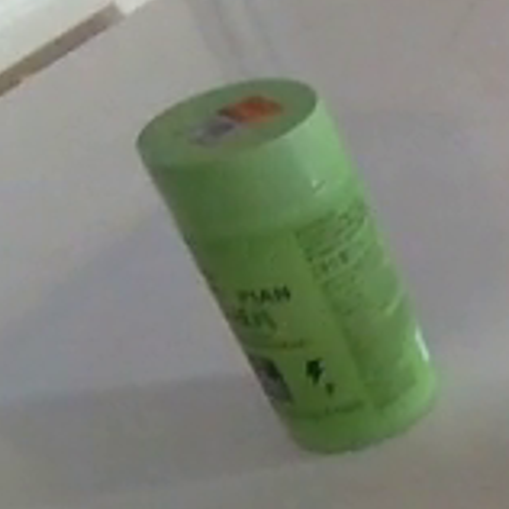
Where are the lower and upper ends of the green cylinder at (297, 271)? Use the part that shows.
(372, 444) and (217, 88)

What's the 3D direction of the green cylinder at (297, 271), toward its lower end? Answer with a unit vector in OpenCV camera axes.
x=0.33, y=0.84, z=0.43

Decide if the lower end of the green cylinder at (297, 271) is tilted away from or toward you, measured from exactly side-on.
Away from me

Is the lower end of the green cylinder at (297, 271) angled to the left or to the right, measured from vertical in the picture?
To the right

